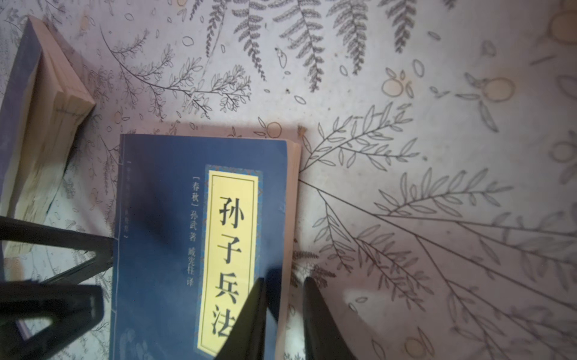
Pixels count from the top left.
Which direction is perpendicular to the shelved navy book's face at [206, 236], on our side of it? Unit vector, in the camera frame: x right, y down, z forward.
[-0.38, -0.01, -0.93]
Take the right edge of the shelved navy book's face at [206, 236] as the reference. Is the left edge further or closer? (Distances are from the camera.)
Further
